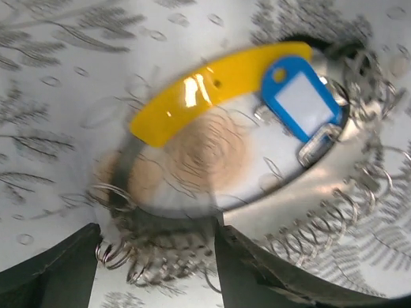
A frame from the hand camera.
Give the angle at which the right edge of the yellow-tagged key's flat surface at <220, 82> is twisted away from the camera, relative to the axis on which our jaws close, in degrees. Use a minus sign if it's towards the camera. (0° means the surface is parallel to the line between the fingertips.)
6
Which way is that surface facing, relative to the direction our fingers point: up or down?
Up.
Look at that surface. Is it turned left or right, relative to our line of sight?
Right.
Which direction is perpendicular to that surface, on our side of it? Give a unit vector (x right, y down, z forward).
x=0.23, y=0.23, z=-0.94
